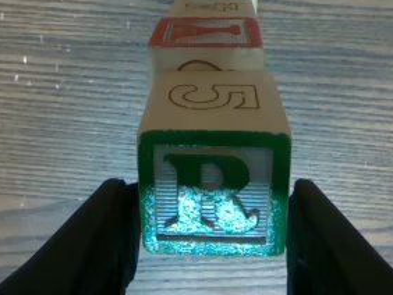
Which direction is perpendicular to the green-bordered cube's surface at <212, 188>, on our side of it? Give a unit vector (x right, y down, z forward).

x=-0.05, y=0.39, z=-0.92

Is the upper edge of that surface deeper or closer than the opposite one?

Closer

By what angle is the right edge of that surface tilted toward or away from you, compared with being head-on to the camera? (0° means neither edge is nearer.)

Toward me by 1 deg

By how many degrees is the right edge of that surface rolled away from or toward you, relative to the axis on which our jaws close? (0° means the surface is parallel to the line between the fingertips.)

Toward me by 3 deg

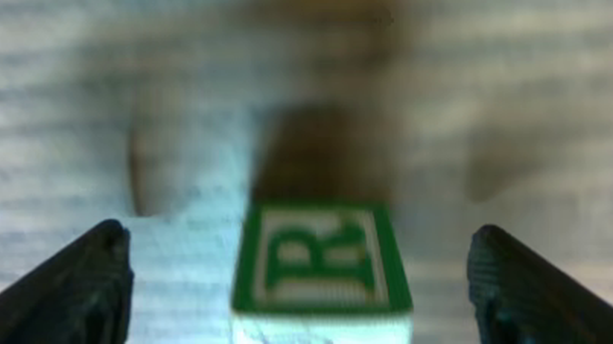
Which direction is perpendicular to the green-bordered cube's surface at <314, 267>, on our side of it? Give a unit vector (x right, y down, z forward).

x=0.02, y=-0.81, z=-0.58

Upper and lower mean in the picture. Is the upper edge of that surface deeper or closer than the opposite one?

Deeper

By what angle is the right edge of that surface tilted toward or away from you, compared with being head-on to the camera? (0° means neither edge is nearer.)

Away from me by 2 deg

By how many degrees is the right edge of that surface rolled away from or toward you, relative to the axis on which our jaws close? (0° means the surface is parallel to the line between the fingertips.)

Away from me by 1 deg

